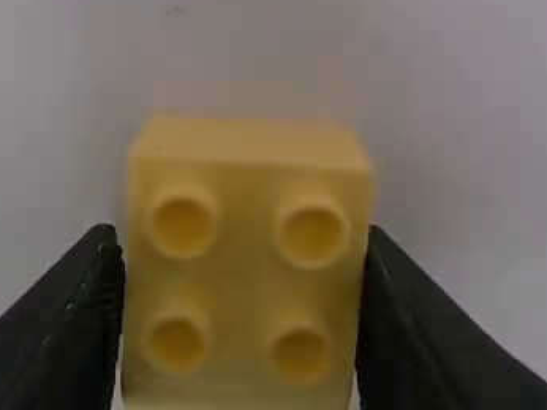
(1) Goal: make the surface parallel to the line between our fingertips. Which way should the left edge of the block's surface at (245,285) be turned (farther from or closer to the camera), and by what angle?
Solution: Turn it 3 deg closer to the camera.
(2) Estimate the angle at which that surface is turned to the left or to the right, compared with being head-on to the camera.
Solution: 2 deg to the left.
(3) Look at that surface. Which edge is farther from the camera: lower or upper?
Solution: The lower edge.
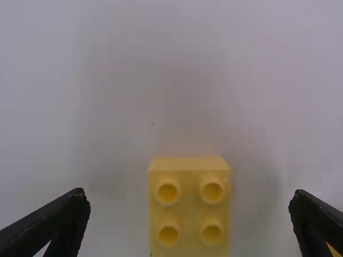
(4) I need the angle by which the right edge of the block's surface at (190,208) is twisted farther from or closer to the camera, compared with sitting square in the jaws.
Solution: 1 deg farther from the camera.
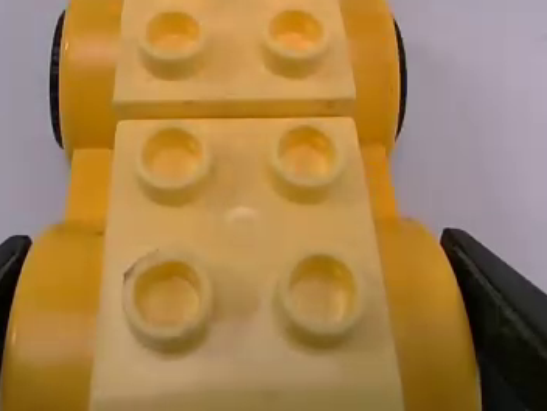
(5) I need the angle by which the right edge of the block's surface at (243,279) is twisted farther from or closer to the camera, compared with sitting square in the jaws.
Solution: 2 deg farther from the camera.
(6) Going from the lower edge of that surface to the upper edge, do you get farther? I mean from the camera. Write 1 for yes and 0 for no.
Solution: 1
